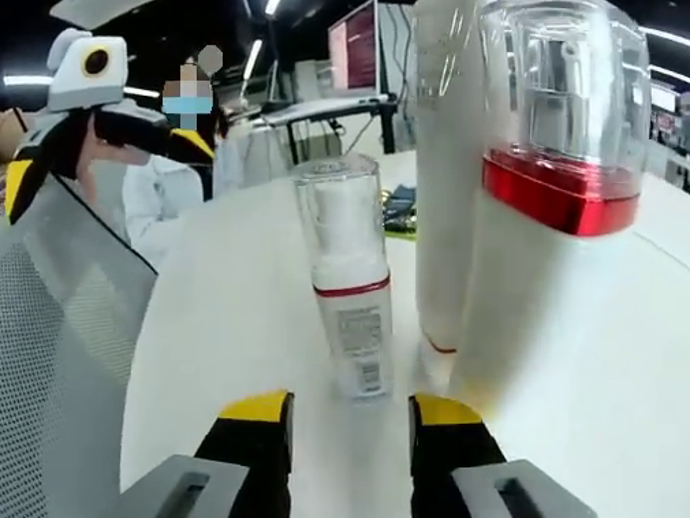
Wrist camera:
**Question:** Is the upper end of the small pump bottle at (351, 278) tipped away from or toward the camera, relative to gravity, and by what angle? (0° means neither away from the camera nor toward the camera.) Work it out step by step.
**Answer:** Ends: upper (332, 156); lower (370, 399)
Axis, lower to upper (right, down, forward): x=-0.14, y=-0.87, z=-0.47
Up: x=-0.13, y=-0.84, z=-0.53
Result: 4° away

